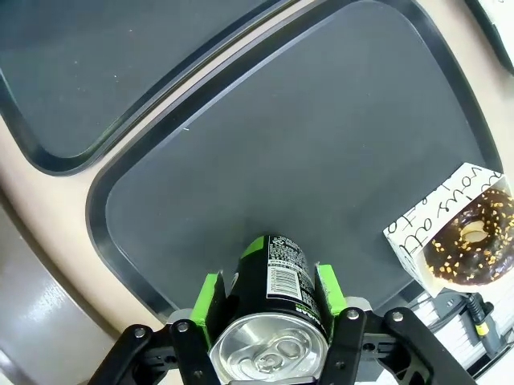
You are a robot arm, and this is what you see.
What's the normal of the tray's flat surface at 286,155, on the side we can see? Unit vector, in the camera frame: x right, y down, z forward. [0.03, 0.23, -0.97]
